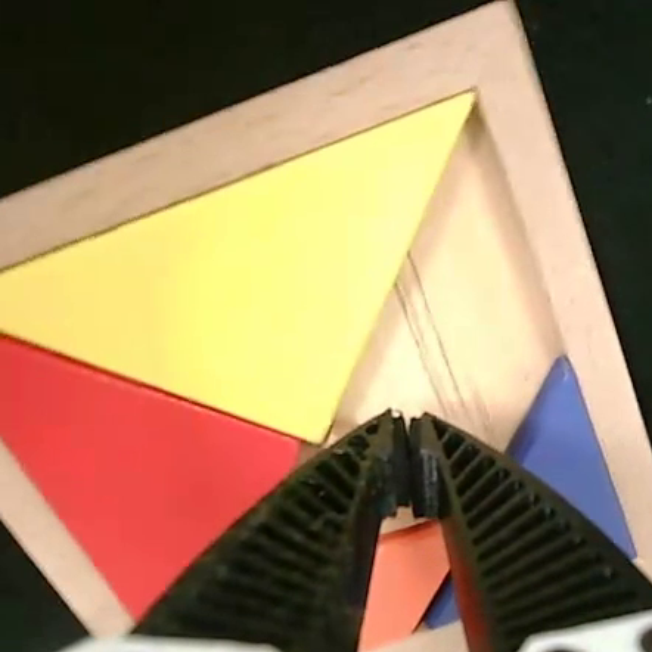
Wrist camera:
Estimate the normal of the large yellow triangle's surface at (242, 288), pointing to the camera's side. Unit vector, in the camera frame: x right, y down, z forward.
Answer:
x=-0.07, y=0.30, z=-0.95
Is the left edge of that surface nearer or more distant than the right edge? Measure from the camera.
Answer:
more distant
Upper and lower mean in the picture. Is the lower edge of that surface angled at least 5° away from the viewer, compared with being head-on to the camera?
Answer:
yes
